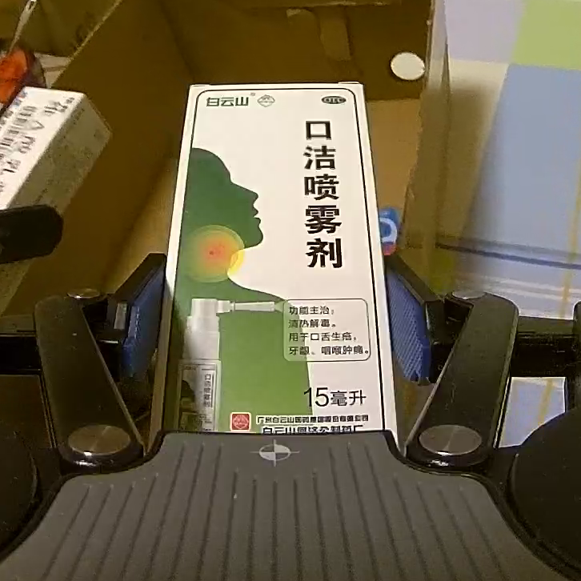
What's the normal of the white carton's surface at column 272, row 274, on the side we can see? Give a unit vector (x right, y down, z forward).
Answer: [-0.01, -0.42, -0.91]
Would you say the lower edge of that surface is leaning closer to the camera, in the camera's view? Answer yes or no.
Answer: Yes
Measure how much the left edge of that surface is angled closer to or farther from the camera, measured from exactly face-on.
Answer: 2° farther
